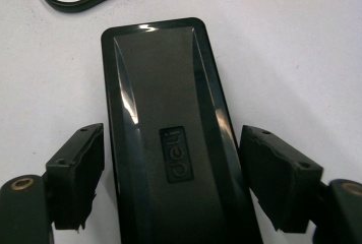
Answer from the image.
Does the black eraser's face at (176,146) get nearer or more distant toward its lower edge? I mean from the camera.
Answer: Nearer.
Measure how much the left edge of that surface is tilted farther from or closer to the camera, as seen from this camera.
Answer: Closer by 6°.
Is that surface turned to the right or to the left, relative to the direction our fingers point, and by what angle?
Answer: Left by 2°.
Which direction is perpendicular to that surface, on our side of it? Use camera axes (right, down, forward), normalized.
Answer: (0.12, -0.29, -0.95)
